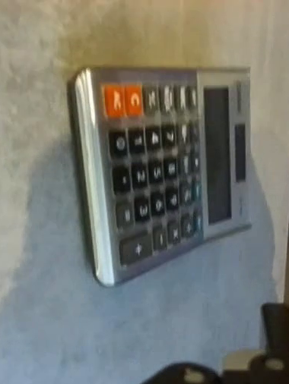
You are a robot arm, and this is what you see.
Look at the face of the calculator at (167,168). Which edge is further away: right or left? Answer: the right edge
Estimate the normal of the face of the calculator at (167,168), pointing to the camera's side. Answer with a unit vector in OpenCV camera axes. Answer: (0.82, 0.06, -0.57)
